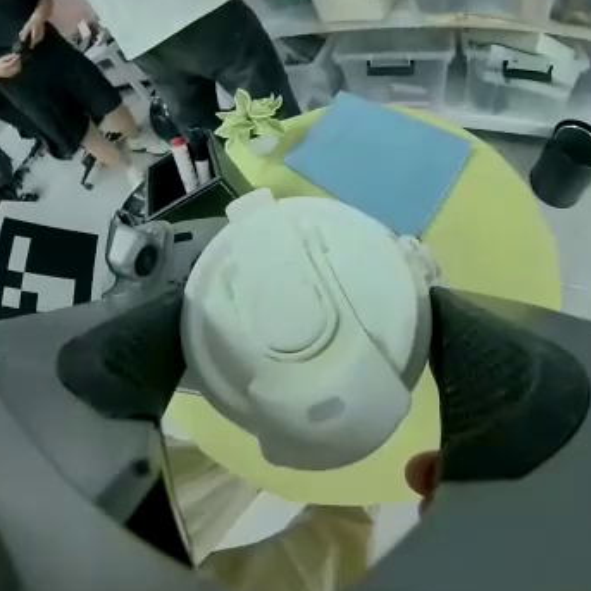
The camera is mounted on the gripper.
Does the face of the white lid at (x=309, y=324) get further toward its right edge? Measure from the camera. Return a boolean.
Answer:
False
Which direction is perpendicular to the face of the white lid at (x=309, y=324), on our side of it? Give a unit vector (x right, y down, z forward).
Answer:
[-0.22, -0.06, -0.97]
